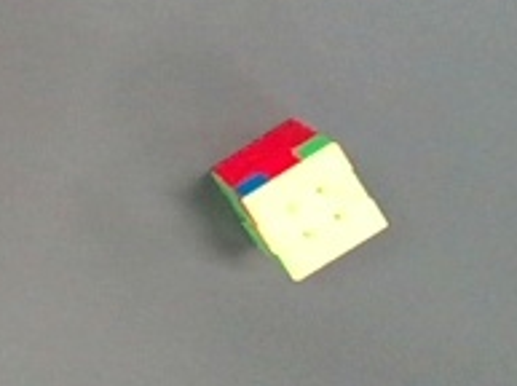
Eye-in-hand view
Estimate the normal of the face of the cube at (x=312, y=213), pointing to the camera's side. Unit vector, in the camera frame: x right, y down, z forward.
[0.34, 0.28, -0.90]
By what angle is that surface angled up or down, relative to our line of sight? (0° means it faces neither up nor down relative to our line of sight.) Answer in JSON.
{"direction": "down", "degrees": 19}
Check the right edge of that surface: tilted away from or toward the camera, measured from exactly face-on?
away
